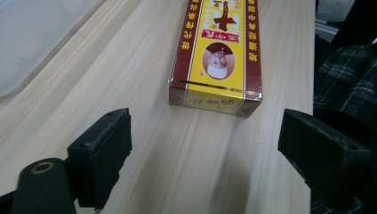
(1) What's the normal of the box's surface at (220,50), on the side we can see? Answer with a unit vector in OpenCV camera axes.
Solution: x=0.08, y=-0.43, z=-0.90
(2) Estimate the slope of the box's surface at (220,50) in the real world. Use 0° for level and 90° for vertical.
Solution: 2°
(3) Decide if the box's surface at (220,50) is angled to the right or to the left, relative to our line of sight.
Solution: to the right
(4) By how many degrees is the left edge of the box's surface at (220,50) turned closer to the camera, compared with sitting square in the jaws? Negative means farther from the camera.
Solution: 4
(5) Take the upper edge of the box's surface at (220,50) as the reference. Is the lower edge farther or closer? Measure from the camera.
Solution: closer
